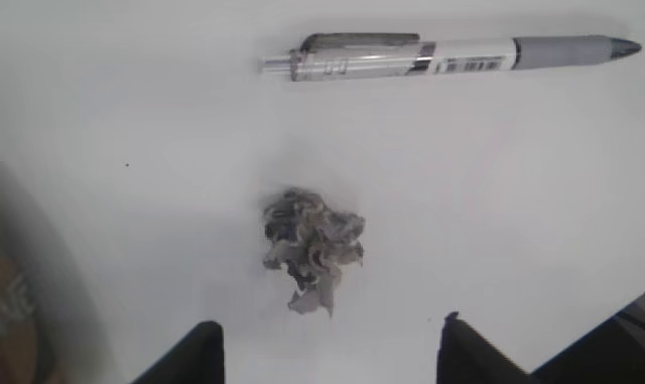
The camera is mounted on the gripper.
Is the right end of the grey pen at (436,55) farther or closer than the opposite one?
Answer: Farther
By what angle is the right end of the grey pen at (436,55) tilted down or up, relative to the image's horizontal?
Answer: 1 deg up
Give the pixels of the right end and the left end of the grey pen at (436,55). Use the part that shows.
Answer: (640,52) and (262,58)
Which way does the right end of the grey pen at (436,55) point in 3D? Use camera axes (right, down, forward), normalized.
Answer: [0.98, -0.06, 0.17]
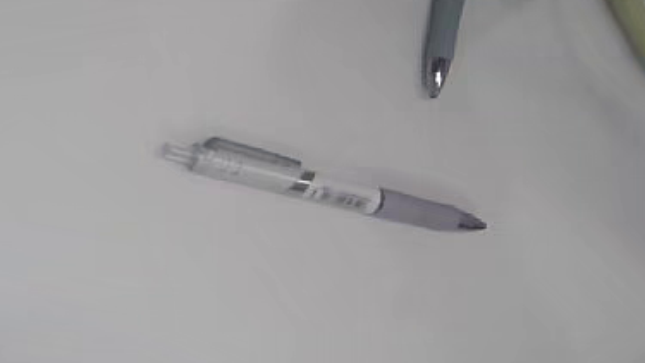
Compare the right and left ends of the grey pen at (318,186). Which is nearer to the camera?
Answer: The left end
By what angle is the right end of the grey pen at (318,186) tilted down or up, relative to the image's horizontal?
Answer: 15 deg down
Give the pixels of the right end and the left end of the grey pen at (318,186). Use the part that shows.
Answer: (485,230) and (164,145)
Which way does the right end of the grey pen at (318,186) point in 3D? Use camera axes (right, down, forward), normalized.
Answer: [0.84, 0.24, 0.48]
